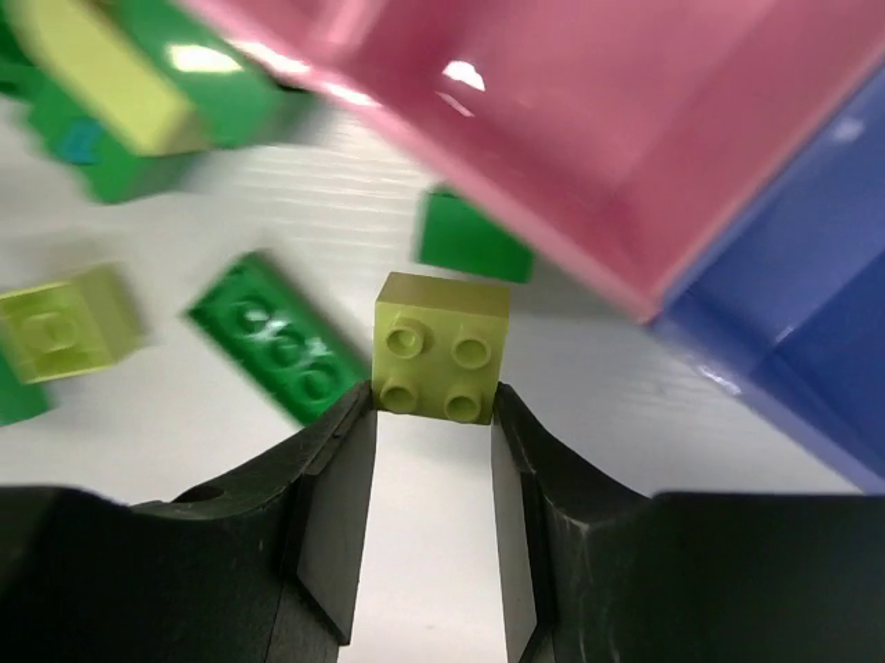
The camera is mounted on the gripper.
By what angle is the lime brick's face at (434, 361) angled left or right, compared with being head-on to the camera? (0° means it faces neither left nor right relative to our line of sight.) 9 degrees left
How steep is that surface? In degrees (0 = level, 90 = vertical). 2 degrees
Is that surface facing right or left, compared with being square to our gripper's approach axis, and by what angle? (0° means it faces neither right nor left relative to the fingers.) 6 degrees left
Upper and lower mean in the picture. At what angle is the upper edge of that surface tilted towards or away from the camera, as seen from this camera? 24 degrees towards
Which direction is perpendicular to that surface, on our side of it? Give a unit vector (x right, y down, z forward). (-0.13, 0.36, -0.93)
